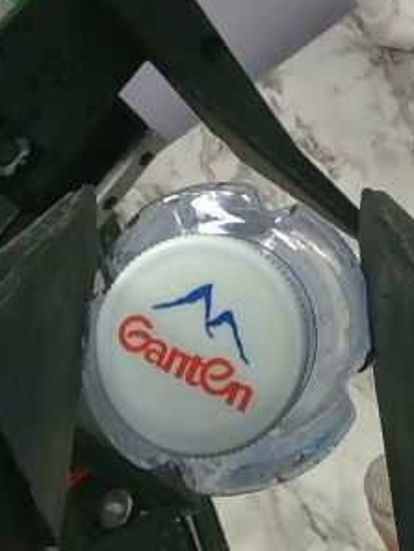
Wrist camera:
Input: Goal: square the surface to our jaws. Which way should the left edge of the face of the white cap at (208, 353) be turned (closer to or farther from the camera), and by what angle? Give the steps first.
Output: Normal (right, down, forward): [-0.12, 0.09, -0.99]
Line between the fingertips: [1.00, 0.00, -0.09]
Result: turn it closer to the camera by 1 degree
